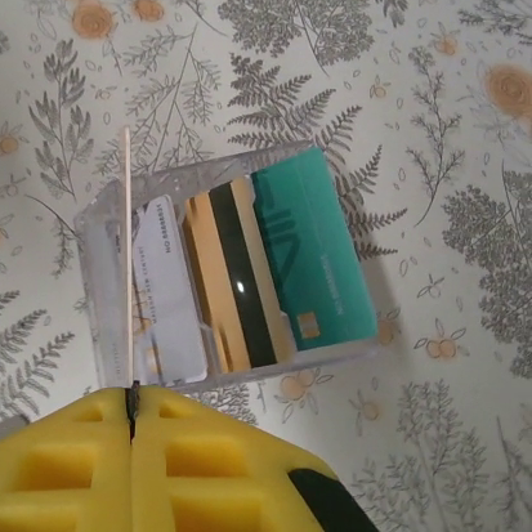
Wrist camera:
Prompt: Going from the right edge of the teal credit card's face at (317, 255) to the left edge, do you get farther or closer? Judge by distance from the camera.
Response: Farther.

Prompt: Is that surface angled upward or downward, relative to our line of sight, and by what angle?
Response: 5° up.

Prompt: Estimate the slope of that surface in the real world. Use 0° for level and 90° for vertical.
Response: 39°.

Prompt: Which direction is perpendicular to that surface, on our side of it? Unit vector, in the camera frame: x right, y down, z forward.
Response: x=-0.34, y=-0.07, z=-0.94

